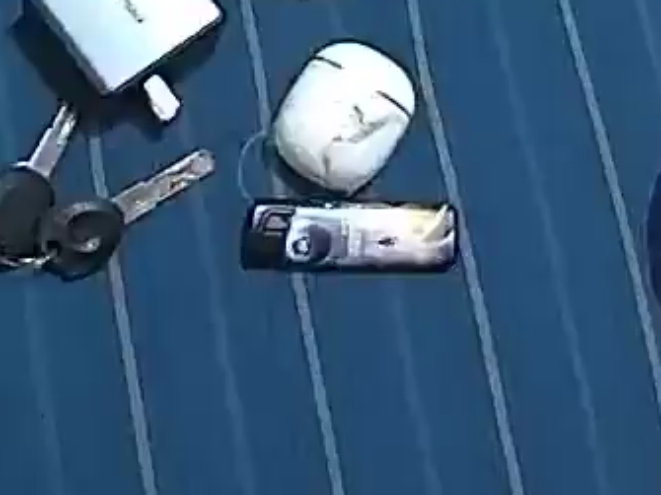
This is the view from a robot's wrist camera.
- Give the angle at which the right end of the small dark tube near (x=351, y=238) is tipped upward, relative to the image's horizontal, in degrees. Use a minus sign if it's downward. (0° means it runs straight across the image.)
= -2
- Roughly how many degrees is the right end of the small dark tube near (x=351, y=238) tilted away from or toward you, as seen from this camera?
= 12 degrees away from me
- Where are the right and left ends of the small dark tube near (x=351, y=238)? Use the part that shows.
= (x=459, y=240) and (x=242, y=234)
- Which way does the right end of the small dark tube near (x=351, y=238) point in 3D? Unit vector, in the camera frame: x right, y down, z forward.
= [0.98, 0.05, 0.20]
